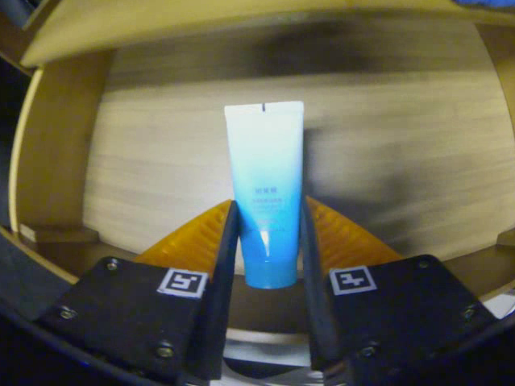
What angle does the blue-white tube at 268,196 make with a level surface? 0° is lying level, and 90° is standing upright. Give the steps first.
Ends: upper 267,102; lower 270,288
Axis, lower to upper (right, down, forward): (-0.02, -0.96, -0.29)
Up: (-0.19, 0.00, -0.98)
Result: 17 deg
